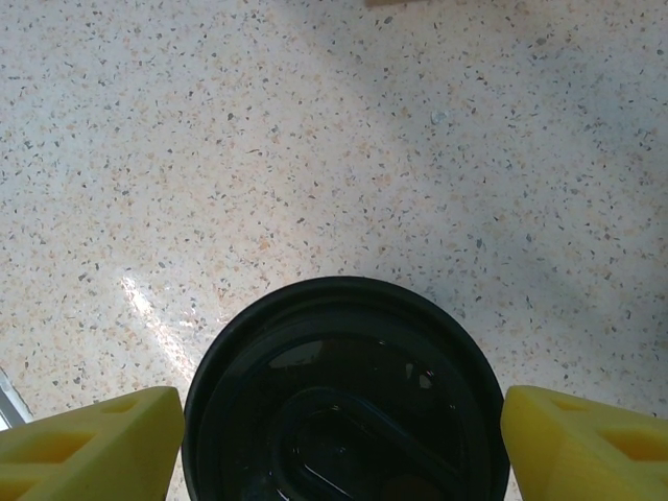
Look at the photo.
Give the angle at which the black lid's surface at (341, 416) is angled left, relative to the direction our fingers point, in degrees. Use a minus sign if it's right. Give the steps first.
Normal (right, down, forward): [-0.05, 0.00, -1.00]
Fingers: [0.01, -0.43, 0.90]
Result: 2
